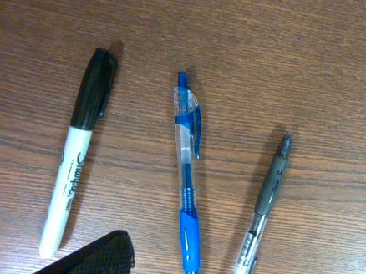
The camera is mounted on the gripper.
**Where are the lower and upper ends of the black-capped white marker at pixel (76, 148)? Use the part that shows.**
(45, 257) and (105, 49)

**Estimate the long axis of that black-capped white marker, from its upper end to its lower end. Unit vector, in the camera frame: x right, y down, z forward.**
[-0.29, 0.95, 0.11]

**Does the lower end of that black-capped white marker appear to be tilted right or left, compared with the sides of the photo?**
left

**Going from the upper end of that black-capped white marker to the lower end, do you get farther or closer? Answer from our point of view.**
farther

